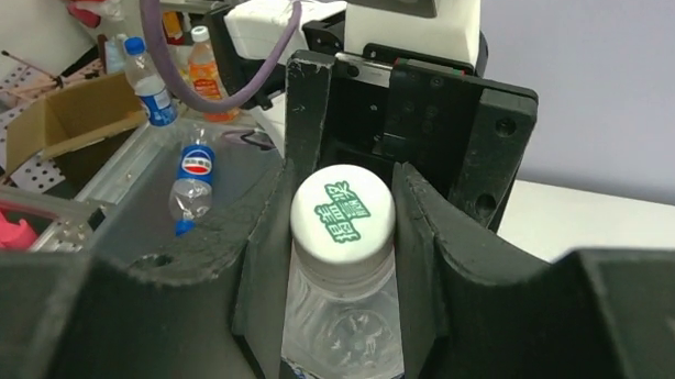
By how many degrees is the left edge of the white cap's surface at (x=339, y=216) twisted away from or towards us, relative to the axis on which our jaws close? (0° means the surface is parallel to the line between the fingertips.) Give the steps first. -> Normal (right, down, forward): [-0.06, -0.38, -0.92]
Line between the fingertips: [1.00, 0.00, -0.03]
Result: 2° away
